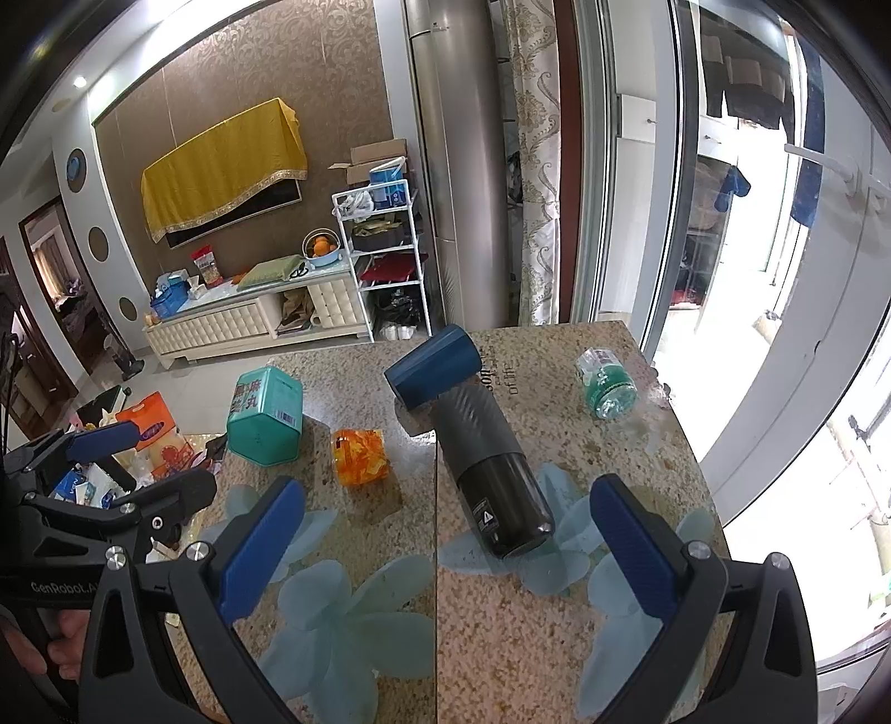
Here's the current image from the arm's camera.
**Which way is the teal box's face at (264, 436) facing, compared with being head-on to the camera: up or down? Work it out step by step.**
Normal (right, down, forward): (0.26, 0.61, -0.75)
Result: Down.

